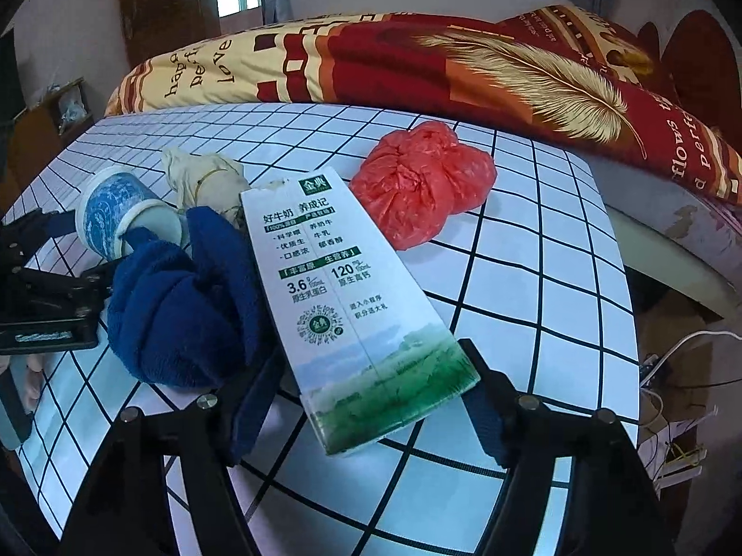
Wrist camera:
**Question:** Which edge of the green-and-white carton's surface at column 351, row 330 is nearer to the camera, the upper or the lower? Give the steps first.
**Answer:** Normal (right, down, forward): [0.01, -0.54, -0.84]
Result: Lower

